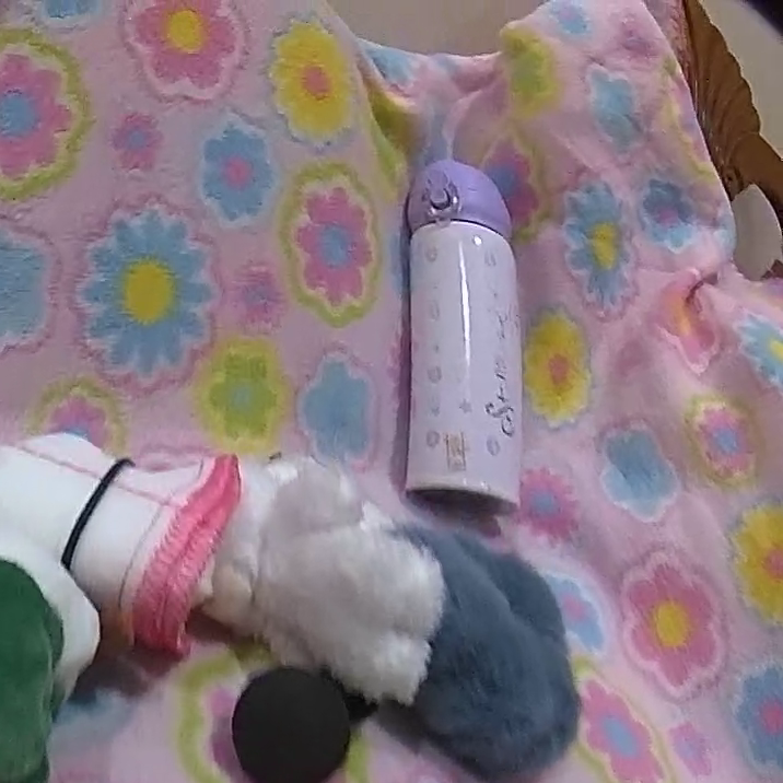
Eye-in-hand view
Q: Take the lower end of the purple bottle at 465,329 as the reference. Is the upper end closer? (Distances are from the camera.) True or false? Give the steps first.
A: Ends: upper 451,160; lower 462,499
Axis, lower to upper (right, down, forward): (0.08, -0.94, 0.33)
Result: false
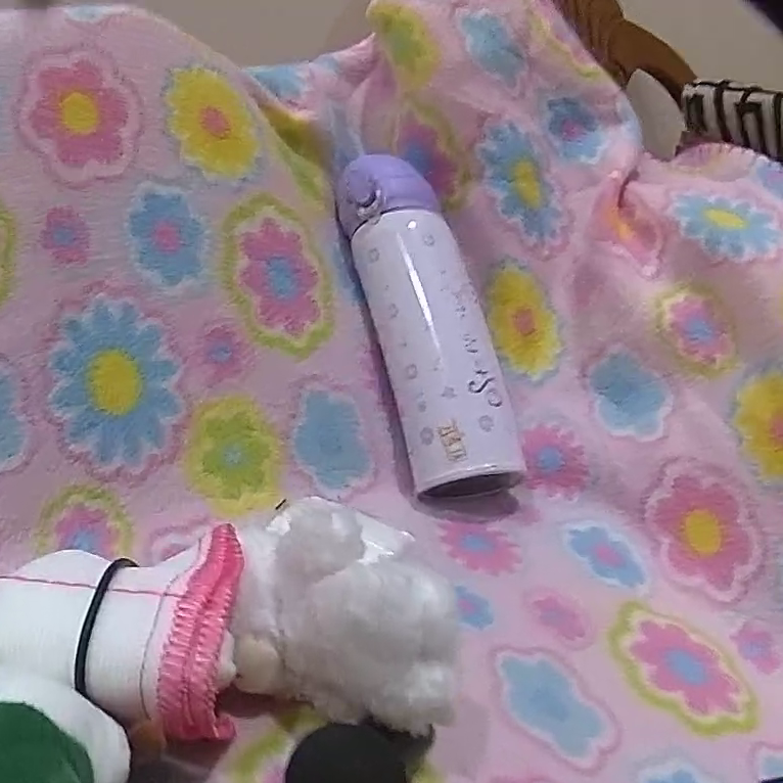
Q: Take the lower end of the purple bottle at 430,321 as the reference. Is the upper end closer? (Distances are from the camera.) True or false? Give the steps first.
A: Ends: upper 367,154; lower 474,495
Axis, lower to upper (right, down, forward): (-0.20, -0.92, 0.33)
Result: false
